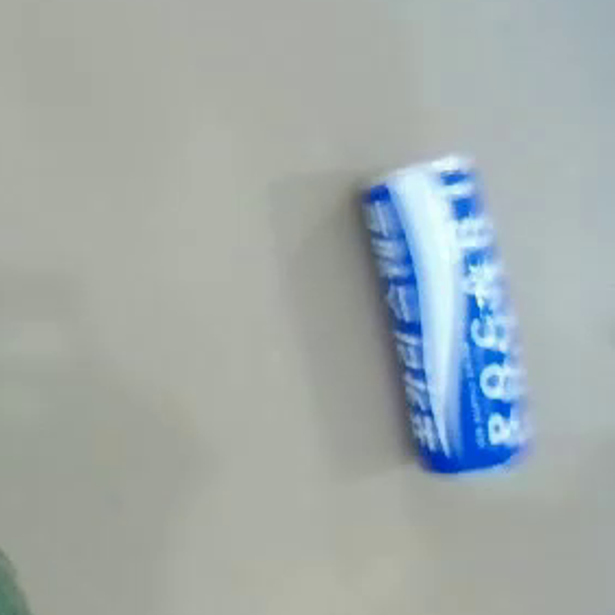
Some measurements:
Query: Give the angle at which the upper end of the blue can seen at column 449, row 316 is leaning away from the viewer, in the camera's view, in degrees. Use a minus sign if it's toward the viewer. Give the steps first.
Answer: Ends: upper column 409, row 165; lower column 475, row 470
Axis, lower to upper (right, down, forward): (-0.23, -0.97, -0.05)
Result: -6
